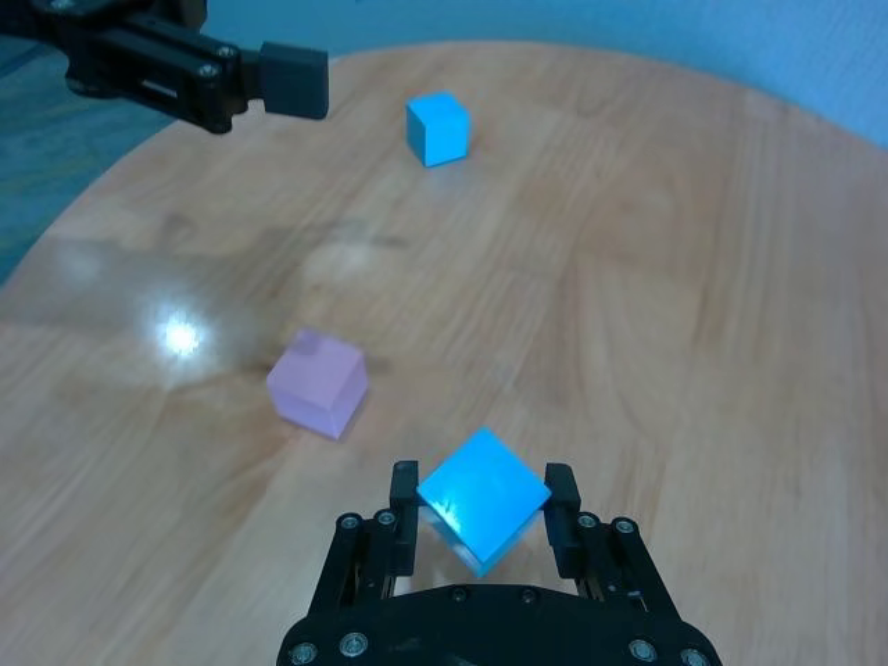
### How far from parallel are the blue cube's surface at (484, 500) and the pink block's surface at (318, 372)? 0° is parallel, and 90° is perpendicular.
6 degrees.

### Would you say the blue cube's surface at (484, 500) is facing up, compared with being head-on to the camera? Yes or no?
Yes.

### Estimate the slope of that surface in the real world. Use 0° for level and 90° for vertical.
7 degrees.

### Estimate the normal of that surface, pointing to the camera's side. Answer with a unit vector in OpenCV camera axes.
[-0.04, -0.52, -0.86]

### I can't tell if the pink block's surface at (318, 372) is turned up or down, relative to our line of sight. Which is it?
Up.

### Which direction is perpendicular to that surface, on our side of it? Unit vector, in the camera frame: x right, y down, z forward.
[0.04, -0.57, -0.82]

